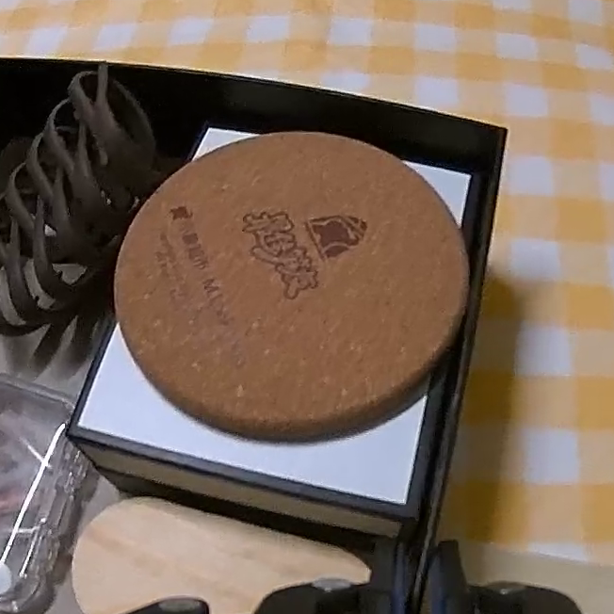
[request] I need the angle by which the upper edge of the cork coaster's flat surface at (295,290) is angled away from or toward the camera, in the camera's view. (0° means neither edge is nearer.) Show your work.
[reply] Normal (right, down, forward): [-0.04, -0.49, -0.87]
Result: away by 31°
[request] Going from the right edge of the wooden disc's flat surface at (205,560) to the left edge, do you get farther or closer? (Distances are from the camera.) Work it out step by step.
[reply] Normal (right, down, forward): [-0.07, -0.45, -0.89]
Result: farther
